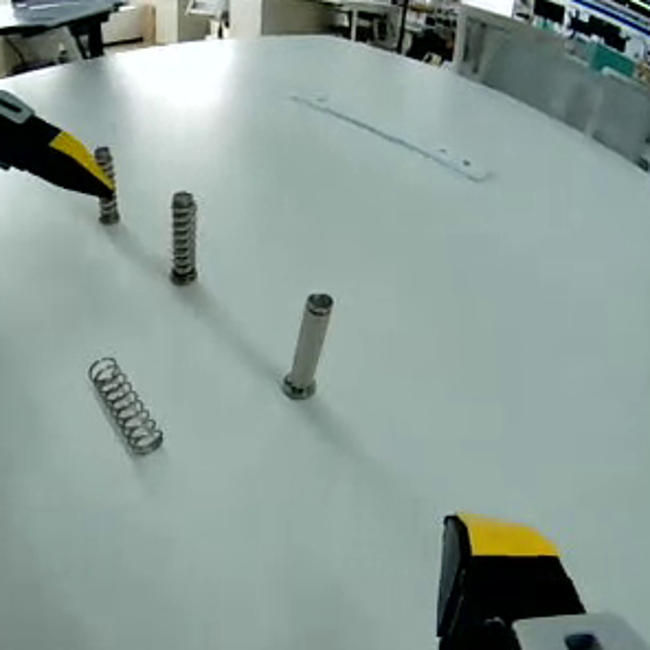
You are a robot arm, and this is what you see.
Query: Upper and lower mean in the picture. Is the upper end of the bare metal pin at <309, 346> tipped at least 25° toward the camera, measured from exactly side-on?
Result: yes
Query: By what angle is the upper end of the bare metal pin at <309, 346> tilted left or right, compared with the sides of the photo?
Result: right by 13°
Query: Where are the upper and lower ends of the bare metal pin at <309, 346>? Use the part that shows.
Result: <321, 293> and <296, 399>
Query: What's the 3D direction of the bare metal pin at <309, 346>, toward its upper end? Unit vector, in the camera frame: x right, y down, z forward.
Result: (0.18, -0.71, -0.69)
